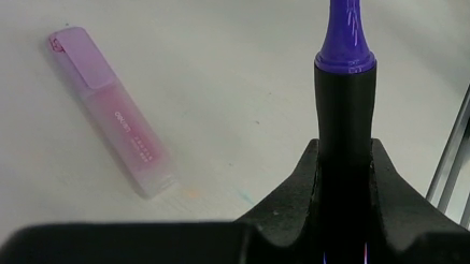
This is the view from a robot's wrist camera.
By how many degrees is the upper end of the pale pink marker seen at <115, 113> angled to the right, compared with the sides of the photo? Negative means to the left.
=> -34
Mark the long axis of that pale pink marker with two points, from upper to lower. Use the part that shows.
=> <59, 31> and <166, 188>
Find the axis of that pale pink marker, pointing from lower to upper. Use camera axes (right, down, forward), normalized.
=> [-0.55, -0.84, 0.02]
